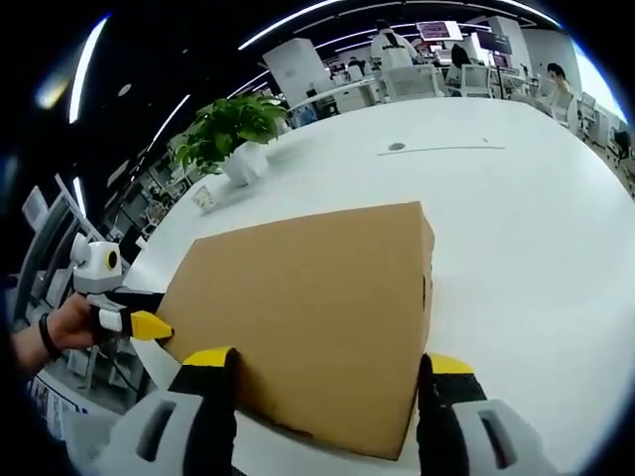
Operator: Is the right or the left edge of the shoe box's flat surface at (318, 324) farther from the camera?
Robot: Left.
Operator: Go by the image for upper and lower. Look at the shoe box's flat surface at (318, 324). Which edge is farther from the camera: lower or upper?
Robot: Upper.
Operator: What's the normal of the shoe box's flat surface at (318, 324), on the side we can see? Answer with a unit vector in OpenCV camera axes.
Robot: [-0.39, -0.68, -0.62]
